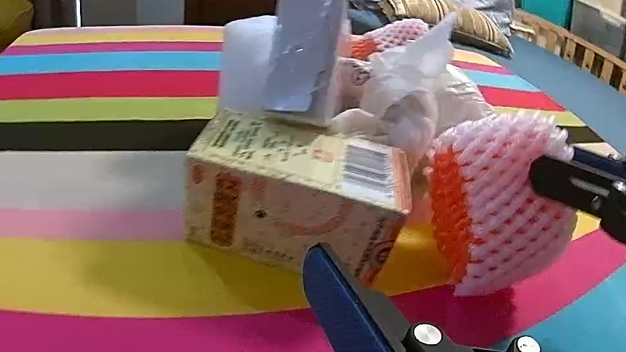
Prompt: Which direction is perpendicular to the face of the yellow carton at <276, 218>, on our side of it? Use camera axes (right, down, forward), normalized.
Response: [-0.12, 0.53, -0.84]

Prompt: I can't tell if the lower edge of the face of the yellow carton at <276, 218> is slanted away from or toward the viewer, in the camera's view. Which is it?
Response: Away from the viewer.

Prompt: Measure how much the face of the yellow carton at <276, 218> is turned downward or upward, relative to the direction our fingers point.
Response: Downward by 16°.

